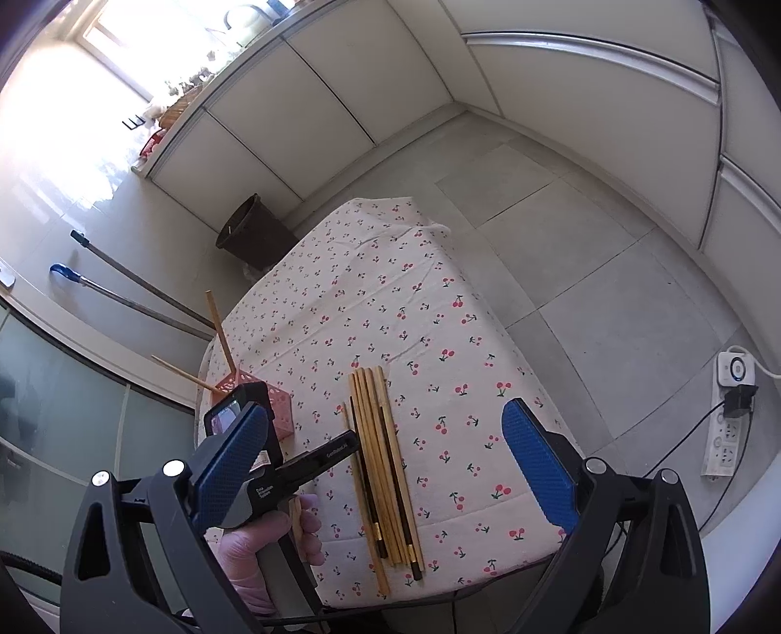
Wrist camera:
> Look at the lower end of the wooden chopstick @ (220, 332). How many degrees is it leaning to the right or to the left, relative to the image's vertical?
18 degrees right.
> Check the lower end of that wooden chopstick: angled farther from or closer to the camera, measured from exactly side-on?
Farther.
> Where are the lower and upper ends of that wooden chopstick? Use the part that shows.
(234, 373) and (208, 290)
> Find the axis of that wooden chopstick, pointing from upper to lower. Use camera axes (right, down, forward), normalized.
(0.15, 0.94, 0.31)
